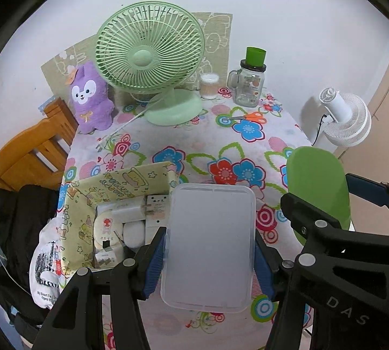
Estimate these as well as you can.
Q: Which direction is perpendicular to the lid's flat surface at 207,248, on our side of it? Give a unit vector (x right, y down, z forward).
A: x=-0.14, y=-0.42, z=-0.90
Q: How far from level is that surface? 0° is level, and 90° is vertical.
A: 8 deg
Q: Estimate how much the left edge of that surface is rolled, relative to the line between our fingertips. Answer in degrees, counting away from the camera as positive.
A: 5
